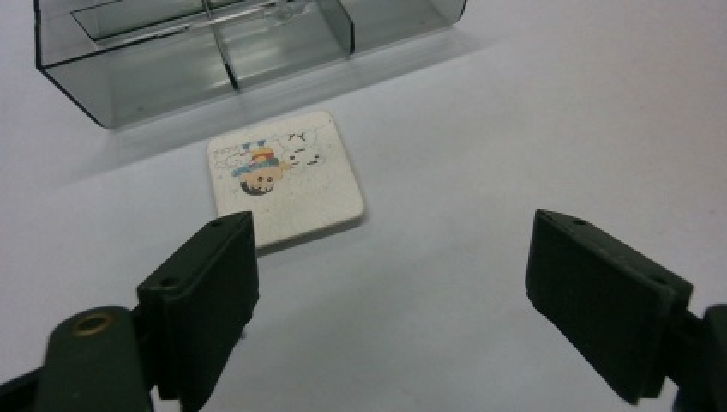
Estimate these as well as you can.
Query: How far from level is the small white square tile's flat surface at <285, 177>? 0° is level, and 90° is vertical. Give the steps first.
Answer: Normal (right, down, forward): [0.02, -0.42, -0.91]
Up: [0.01, -0.43, -0.90]
Result: 0°
